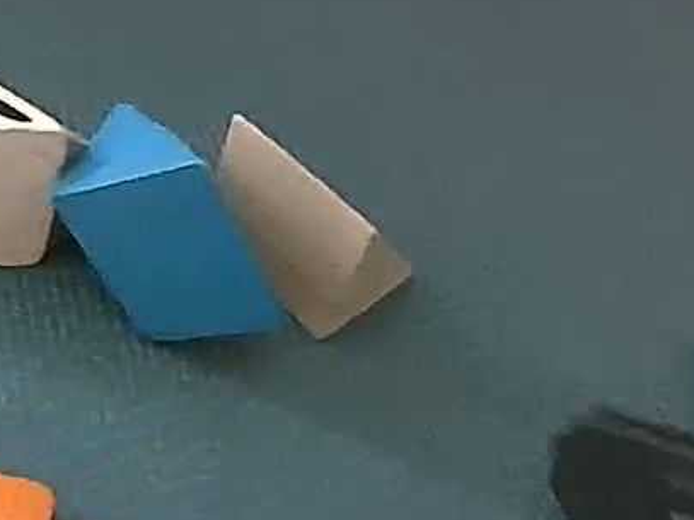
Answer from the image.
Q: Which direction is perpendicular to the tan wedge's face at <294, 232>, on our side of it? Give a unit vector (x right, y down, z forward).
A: [-0.49, 0.45, -0.75]
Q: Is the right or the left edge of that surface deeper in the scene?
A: Left.
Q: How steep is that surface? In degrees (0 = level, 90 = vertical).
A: 88 degrees.
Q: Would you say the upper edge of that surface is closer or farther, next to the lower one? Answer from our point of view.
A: Closer.
